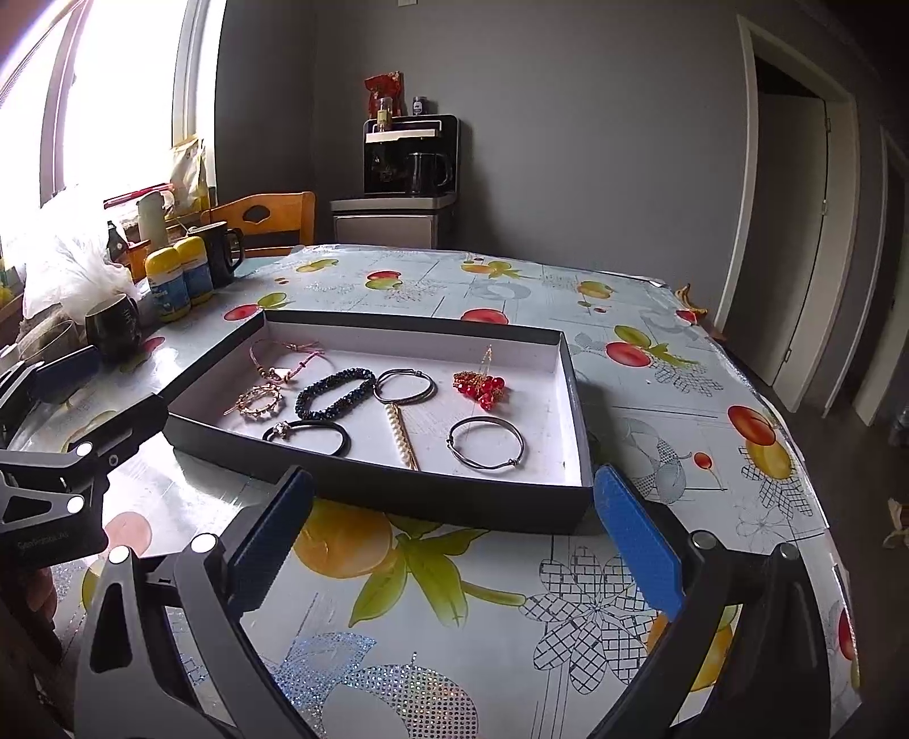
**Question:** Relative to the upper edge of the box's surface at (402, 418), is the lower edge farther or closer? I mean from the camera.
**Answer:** Closer.

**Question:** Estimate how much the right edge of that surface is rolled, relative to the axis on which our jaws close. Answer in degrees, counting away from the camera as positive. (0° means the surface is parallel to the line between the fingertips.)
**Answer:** 1

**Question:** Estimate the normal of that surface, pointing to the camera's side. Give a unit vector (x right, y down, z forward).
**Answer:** [0.03, -0.84, -0.54]

